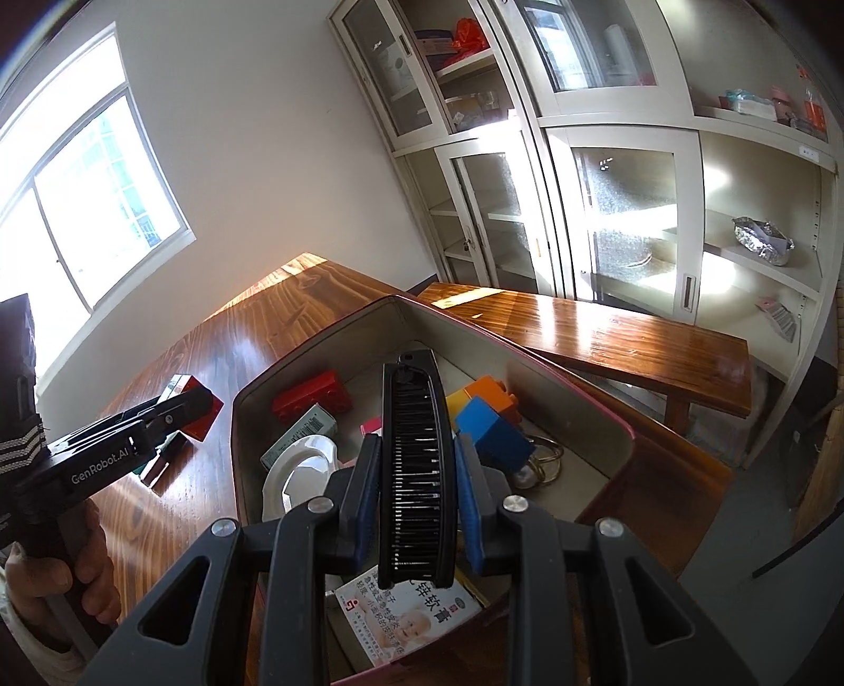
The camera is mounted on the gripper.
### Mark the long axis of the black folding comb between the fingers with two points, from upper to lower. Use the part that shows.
413,349 and 419,588

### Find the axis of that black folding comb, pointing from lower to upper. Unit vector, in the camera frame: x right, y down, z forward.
x=-0.03, y=-0.70, z=0.72

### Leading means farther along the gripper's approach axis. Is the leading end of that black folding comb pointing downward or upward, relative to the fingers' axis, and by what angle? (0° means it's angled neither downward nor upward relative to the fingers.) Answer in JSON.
{"direction": "up", "degrees": 32}

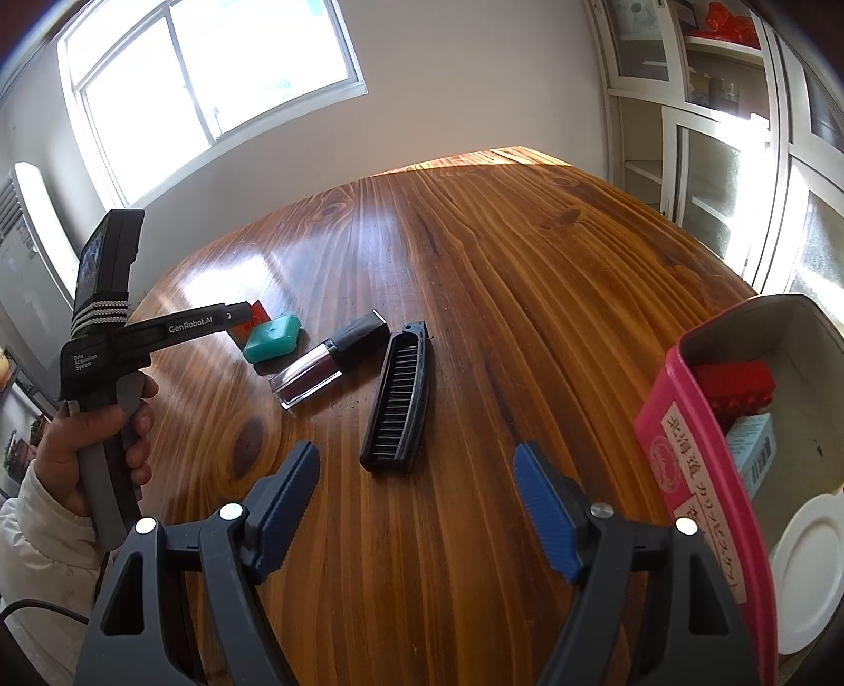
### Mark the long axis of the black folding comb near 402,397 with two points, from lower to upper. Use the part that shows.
389,475 and 415,319

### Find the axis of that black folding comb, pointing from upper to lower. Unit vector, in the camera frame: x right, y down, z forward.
x=-0.09, y=0.70, z=-0.71

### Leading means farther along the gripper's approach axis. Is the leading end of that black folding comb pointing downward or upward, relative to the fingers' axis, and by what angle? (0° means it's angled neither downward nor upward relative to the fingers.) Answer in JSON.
{"direction": "up", "degrees": 33}

